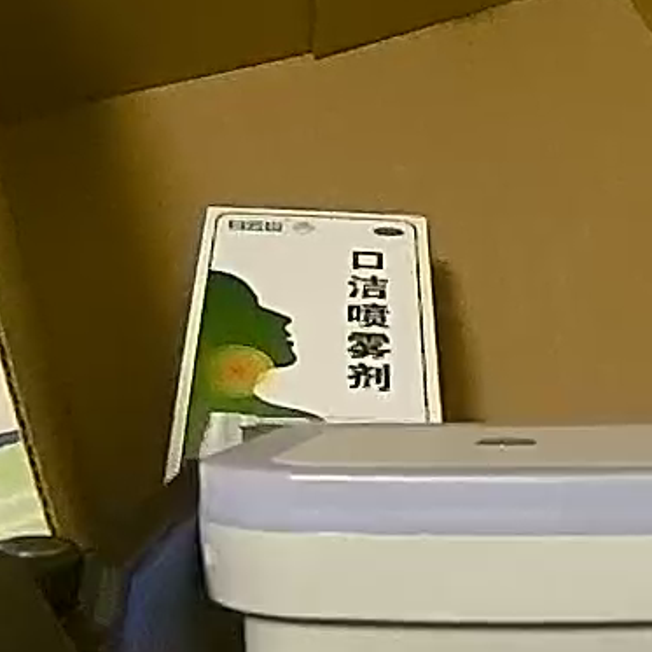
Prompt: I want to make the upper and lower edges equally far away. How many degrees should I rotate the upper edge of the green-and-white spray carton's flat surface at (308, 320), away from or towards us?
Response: Turn it 49 degrees towards us.

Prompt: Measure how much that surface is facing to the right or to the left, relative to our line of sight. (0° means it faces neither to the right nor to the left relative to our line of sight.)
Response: 2 degrees to the right.

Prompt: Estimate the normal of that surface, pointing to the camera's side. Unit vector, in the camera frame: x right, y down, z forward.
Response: x=0.03, y=-0.76, z=-0.65

